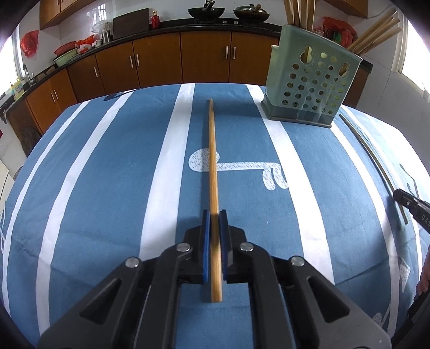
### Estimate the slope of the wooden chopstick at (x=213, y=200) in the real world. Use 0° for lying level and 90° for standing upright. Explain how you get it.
Ends: upper (x=211, y=98); lower (x=217, y=301)
Axis, lower to upper (right, down, forward): [-0.03, -0.78, 0.63]
Up: [0.03, -0.62, -0.79]
Result: 1 degree

